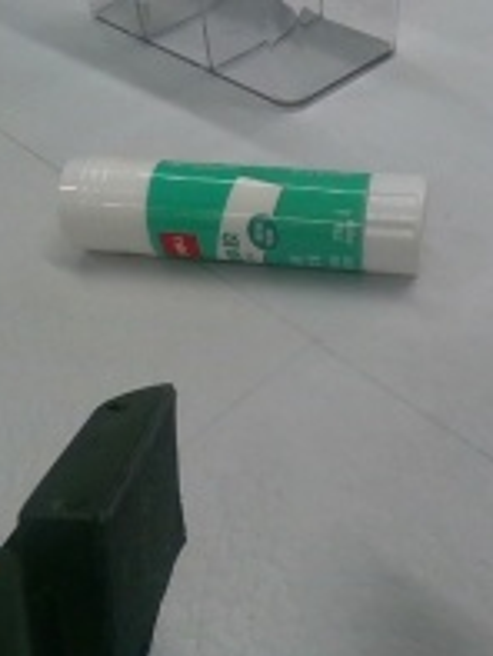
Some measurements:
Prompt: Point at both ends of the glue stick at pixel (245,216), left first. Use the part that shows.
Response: (61,200) and (421,231)

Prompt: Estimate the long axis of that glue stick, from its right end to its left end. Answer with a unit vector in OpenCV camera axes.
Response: [-0.97, -0.10, 0.23]

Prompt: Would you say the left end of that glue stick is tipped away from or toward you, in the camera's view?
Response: Away

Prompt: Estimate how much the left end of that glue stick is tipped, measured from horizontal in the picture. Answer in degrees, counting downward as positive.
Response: -5

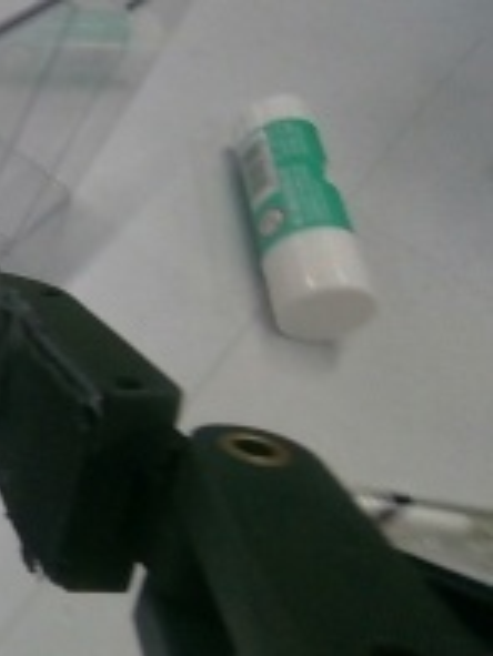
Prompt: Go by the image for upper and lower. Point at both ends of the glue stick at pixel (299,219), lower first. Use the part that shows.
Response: (328,339) and (269,97)

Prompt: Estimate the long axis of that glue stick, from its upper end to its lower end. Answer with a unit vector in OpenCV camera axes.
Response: [0.13, 0.78, -0.61]

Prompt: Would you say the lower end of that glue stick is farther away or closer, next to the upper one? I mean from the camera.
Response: Closer

